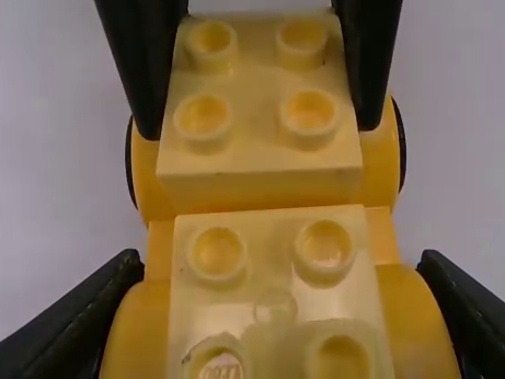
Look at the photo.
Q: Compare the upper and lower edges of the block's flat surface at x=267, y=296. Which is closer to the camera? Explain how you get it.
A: Normal (right, down, forward): x=-0.04, y=-0.39, z=-0.92
Result: lower
